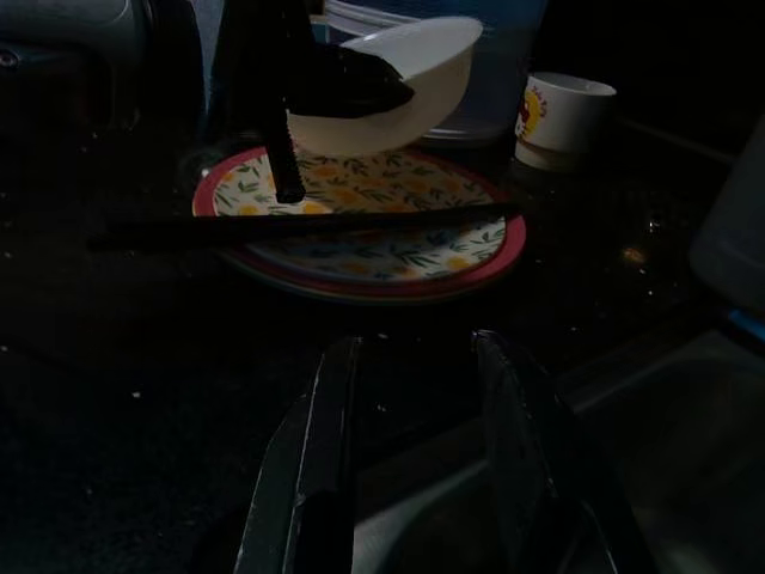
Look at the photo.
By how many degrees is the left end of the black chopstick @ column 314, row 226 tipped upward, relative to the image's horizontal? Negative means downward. -4
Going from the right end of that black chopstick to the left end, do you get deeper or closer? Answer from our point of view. Closer.
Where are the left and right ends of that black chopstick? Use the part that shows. column 86, row 243 and column 519, row 211
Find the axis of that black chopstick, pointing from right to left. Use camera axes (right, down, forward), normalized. (-0.90, 0.13, -0.43)
